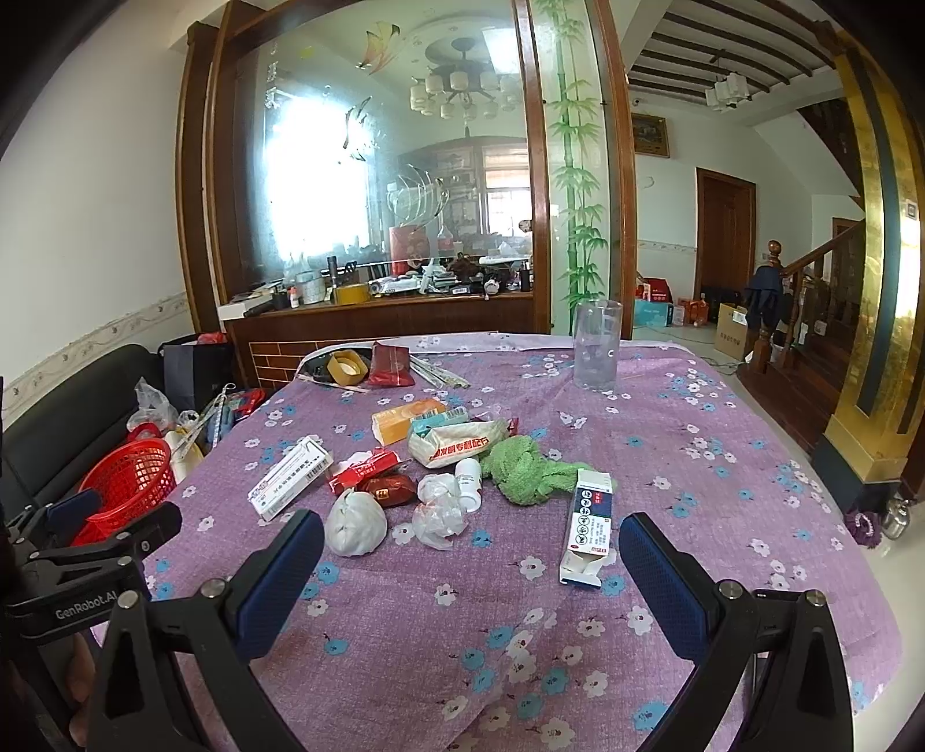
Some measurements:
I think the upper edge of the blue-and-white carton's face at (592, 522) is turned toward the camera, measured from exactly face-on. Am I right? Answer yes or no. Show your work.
Normal (right, down, forward): [-0.01, -0.84, -0.54]
Result: no
